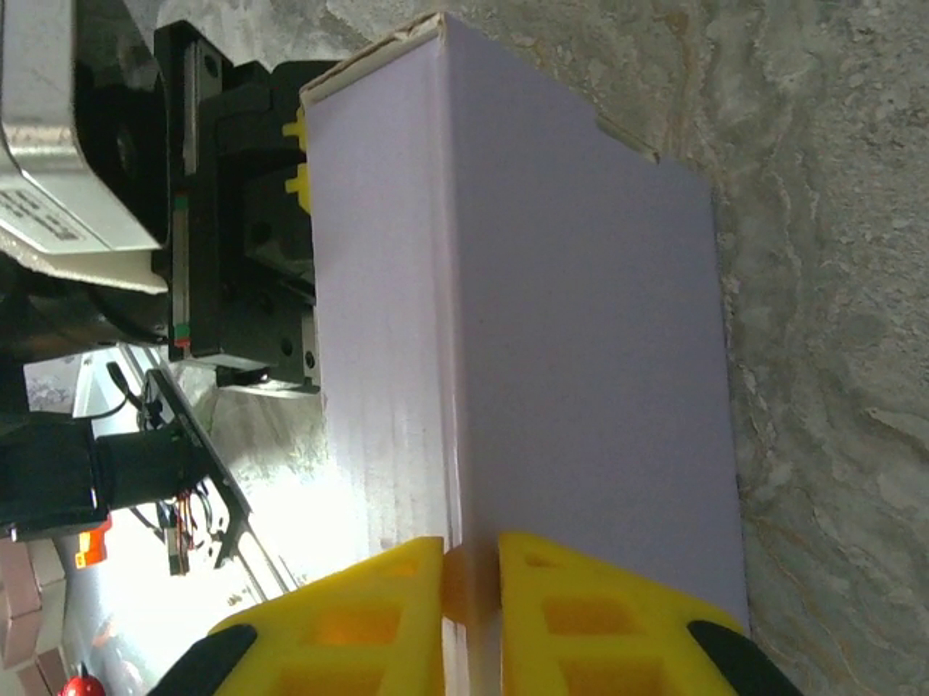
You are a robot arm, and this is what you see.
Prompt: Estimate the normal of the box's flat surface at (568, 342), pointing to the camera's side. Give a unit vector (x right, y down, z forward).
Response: (0.75, -0.07, -0.66)

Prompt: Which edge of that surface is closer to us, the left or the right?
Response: the left edge

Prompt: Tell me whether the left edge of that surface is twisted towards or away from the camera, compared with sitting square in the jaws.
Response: towards the camera

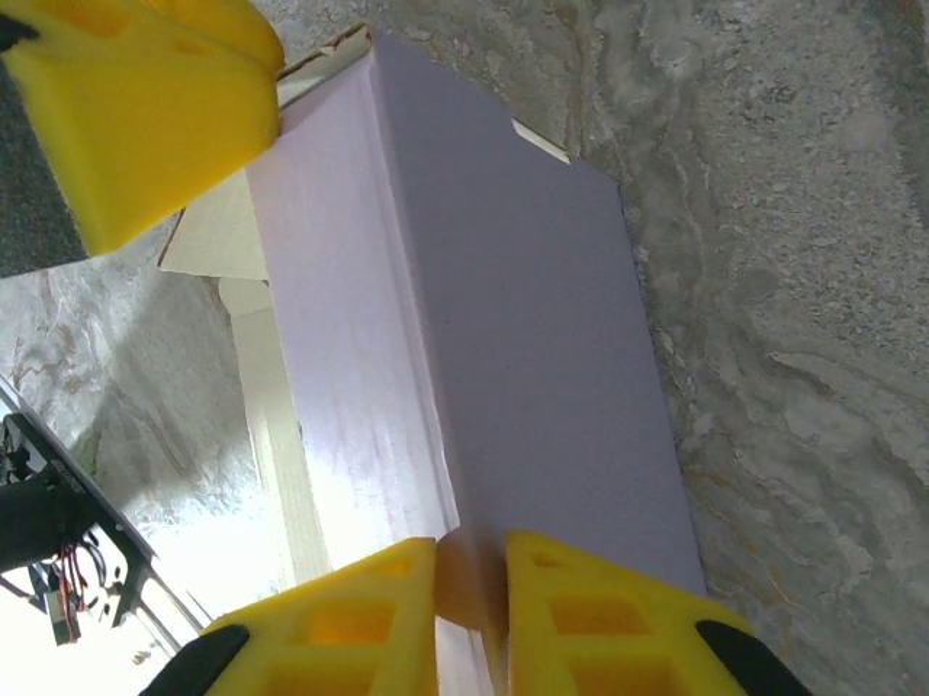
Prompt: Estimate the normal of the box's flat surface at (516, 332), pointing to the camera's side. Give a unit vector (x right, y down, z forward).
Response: (0.83, -0.19, -0.53)

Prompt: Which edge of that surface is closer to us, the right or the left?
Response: the left edge

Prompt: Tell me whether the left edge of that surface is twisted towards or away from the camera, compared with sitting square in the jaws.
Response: towards the camera

